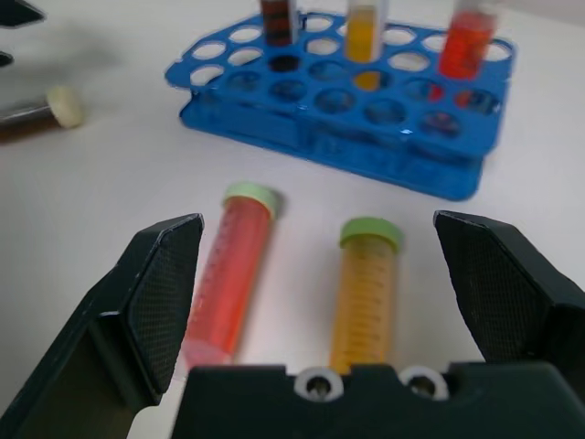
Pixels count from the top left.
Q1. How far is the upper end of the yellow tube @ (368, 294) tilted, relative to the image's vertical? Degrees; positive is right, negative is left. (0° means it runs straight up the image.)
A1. 6

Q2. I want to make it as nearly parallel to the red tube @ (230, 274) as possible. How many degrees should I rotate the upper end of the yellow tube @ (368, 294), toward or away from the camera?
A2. Turn it 1 deg away from the camera.

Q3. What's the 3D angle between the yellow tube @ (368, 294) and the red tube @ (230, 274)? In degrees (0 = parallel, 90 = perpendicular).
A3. 1 deg.

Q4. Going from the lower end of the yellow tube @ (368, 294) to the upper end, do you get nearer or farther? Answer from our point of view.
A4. Farther.

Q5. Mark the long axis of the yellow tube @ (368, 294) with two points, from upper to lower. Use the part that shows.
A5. (376, 217) and (359, 377)

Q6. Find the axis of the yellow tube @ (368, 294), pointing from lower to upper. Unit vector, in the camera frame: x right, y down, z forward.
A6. [0.20, -0.85, 0.49]

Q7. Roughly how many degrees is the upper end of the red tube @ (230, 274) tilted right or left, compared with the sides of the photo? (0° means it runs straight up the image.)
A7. 18 deg right.

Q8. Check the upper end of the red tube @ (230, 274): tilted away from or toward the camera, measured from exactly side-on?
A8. Away.

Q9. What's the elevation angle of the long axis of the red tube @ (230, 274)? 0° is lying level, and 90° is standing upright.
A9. 2 deg.

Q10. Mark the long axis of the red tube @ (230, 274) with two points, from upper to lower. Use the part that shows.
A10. (258, 185) and (199, 370)

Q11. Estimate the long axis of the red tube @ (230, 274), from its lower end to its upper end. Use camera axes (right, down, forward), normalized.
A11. [0.21, -0.84, 0.50]

